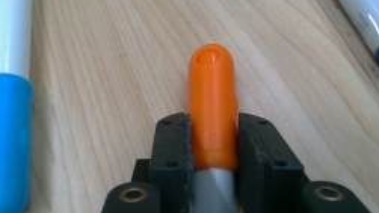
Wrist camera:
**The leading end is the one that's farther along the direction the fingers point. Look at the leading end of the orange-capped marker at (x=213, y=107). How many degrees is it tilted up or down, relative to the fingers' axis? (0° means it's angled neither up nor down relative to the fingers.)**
52 degrees up.

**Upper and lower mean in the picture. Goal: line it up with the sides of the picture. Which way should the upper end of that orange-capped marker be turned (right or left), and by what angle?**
Turn it 2 degrees right.

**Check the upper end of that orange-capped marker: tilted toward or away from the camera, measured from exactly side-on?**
Away.

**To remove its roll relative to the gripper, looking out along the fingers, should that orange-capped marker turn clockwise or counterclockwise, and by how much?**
Turn it 1 degree clockwise.

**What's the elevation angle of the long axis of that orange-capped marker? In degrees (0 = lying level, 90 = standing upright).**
4 degrees.

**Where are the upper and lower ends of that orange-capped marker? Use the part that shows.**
(x=210, y=44) and (x=215, y=170)

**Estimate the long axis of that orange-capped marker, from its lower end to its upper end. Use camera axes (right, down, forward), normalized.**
x=-0.01, y=-0.92, z=0.39

